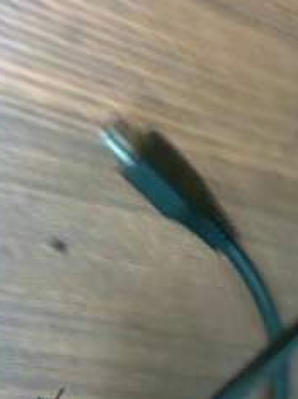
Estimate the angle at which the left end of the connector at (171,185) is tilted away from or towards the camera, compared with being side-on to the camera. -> Towards by 10 degrees.
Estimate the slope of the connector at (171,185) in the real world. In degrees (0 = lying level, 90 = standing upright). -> 1 degree.
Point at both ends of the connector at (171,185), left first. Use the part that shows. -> (108,123) and (230,243)
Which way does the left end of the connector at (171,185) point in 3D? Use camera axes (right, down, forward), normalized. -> (-0.71, -0.69, -0.17)
